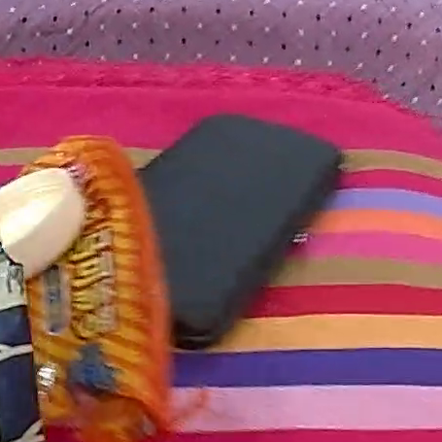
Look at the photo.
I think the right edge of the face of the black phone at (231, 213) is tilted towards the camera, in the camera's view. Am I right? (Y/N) N
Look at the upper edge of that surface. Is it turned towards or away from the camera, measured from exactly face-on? away from the camera
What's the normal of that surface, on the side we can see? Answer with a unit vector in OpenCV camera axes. x=0.08, y=-0.79, z=-0.60
